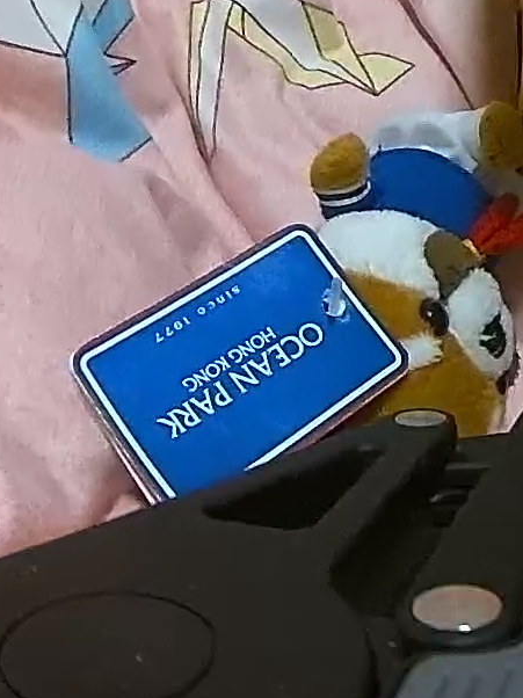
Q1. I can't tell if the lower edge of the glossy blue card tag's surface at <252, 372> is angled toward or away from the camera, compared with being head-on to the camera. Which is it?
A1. toward

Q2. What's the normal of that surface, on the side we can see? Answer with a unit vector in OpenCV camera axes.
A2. [0.07, -0.36, -0.93]

